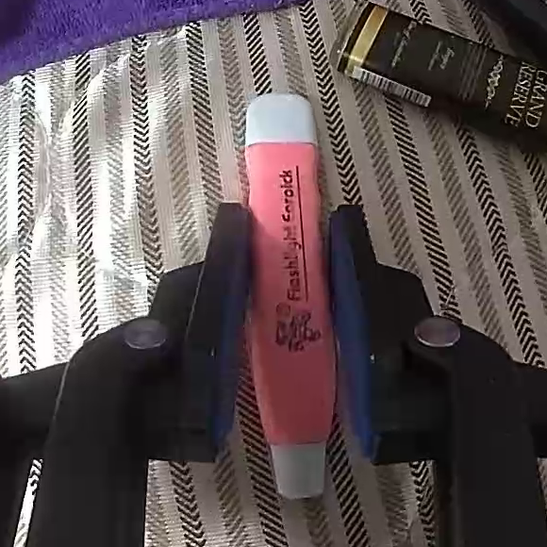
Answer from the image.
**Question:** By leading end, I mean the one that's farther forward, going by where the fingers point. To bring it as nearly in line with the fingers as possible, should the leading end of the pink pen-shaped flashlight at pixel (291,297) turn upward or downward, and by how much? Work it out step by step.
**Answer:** Ends: upper (280,94); lower (302,498)
Axis, lower to upper (right, down, forward): (-0.04, -0.99, 0.13)
Fingers: (0.01, -0.58, 0.82)
Result: turn it 47 degrees down

